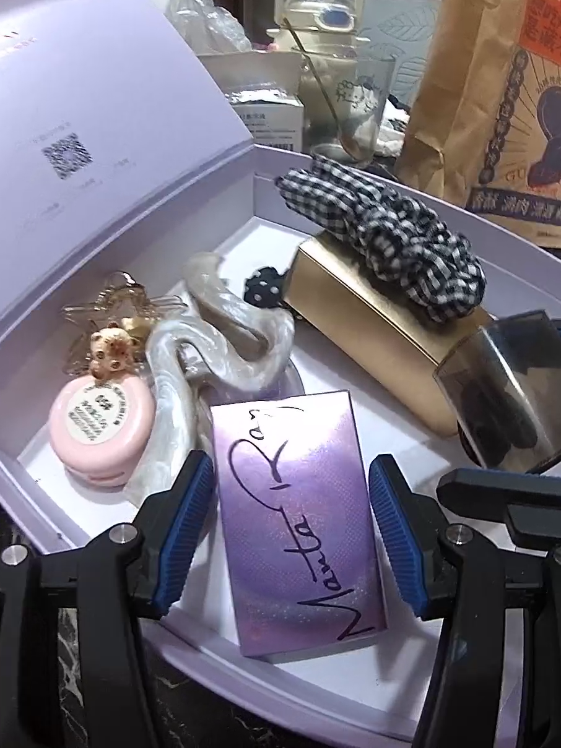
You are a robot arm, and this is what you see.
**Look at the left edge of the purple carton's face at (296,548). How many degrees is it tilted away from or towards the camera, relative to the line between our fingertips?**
1 deg towards the camera

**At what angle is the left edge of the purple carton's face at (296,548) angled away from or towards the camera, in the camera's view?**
4 deg towards the camera

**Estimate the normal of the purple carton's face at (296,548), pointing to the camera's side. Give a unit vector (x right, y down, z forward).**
[0.02, -0.34, -0.94]

